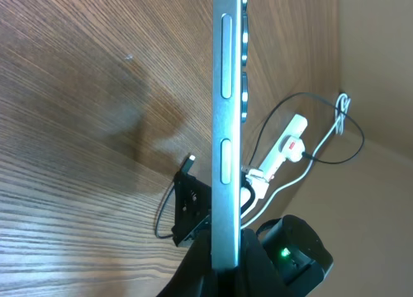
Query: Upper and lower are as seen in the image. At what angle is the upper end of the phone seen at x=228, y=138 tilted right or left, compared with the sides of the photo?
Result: 1° right
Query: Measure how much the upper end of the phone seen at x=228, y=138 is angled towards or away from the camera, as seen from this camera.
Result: 1° towards the camera
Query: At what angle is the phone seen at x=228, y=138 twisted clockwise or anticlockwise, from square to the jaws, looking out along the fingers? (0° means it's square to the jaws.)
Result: 0°
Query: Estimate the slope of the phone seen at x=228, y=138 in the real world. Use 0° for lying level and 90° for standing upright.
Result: 25°
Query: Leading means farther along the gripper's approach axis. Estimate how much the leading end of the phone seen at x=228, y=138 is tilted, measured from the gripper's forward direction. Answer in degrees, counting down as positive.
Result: -67
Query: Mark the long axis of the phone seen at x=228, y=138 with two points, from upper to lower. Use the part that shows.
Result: x=230, y=0 and x=225, y=271
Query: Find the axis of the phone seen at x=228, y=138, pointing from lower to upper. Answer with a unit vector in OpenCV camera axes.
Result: (0.01, -1.00, -0.05)
